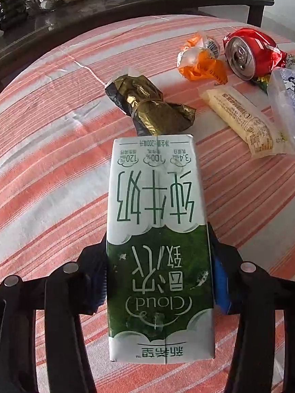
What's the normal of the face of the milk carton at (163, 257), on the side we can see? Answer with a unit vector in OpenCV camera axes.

(-0.06, -0.39, -0.92)

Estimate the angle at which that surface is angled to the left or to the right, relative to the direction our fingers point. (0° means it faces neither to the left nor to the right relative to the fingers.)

left by 2 degrees

